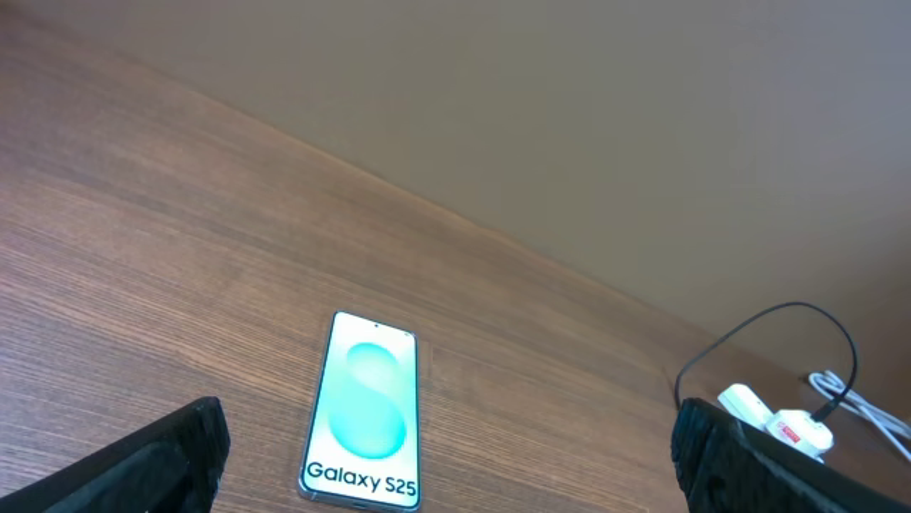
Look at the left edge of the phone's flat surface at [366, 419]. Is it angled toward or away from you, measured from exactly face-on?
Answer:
Toward me.
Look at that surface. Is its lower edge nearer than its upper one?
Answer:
Yes.
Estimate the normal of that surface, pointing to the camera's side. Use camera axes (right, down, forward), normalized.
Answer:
[0.45, -0.77, -0.46]
